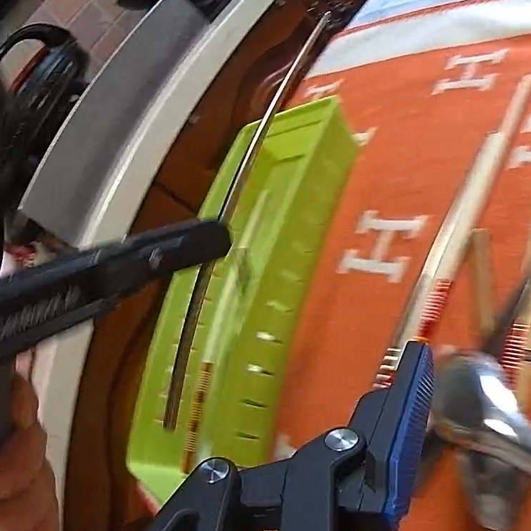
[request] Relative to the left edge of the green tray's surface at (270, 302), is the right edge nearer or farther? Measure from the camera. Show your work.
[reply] Normal (right, down, forward): [0.68, 0.06, -0.73]
Result: Farther.
